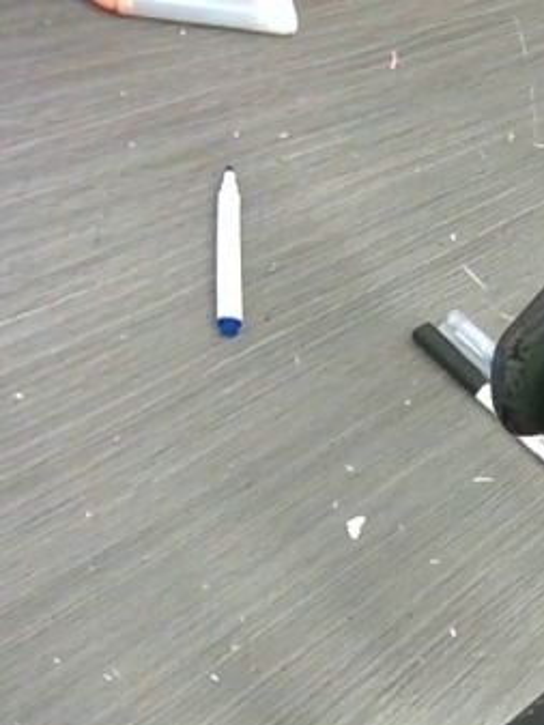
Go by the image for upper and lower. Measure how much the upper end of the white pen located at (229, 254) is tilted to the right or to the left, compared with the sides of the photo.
0 degrees
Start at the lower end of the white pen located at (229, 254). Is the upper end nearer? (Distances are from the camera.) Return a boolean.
False
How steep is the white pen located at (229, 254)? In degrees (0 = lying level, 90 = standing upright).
2 degrees
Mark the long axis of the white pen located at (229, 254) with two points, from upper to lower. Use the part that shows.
(229, 168) and (228, 336)
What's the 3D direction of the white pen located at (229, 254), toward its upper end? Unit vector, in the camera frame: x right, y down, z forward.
[0.02, -0.87, 0.50]
